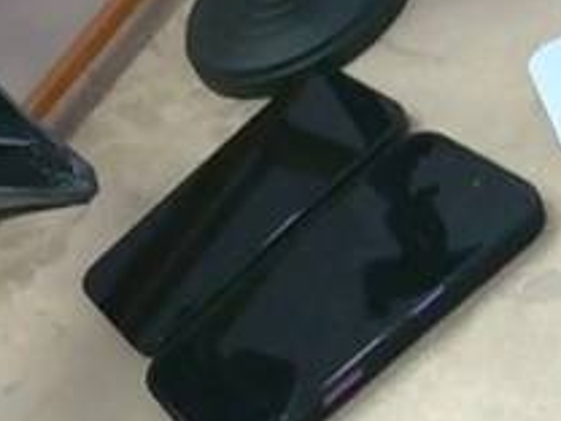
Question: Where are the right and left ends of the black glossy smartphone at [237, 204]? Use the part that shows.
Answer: [371, 75] and [112, 323]

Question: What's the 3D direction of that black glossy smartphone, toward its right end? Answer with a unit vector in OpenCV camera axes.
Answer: [0.71, -0.68, 0.18]

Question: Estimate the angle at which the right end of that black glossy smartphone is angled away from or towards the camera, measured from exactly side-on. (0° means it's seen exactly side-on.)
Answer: 10 degrees away from the camera

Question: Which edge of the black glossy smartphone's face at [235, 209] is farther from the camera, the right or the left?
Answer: The left edge

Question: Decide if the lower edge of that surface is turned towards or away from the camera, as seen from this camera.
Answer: Towards the camera

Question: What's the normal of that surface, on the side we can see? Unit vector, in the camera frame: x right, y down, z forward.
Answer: [-0.43, -0.62, -0.65]

